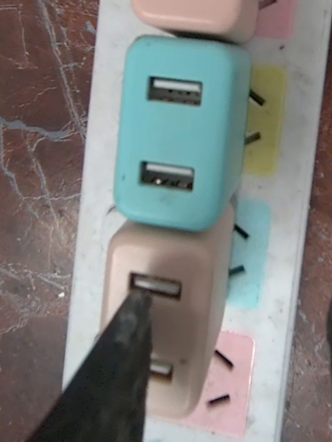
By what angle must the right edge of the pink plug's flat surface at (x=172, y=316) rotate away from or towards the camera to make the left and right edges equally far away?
turn it 14° away from the camera
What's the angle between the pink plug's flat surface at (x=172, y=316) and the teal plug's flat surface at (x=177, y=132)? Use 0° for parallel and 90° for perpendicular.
1°
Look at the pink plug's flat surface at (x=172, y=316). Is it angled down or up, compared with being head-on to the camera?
down
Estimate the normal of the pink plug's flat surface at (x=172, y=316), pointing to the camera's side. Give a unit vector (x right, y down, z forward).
x=-0.24, y=0.33, z=-0.91
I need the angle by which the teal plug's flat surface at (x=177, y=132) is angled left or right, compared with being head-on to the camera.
14° left
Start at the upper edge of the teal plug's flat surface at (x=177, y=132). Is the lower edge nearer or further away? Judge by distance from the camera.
further away
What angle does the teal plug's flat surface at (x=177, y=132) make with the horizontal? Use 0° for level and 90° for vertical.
1°
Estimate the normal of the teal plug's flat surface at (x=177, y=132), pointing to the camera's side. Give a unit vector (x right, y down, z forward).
x=-0.26, y=0.32, z=-0.91
